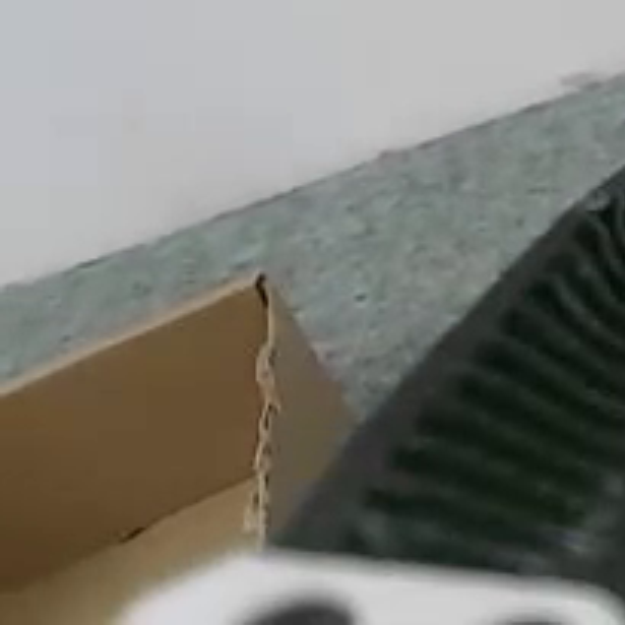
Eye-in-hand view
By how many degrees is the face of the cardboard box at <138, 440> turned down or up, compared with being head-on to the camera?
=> 38 deg down
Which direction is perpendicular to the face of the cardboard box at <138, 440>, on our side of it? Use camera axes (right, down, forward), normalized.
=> [0.00, 0.55, -0.83]
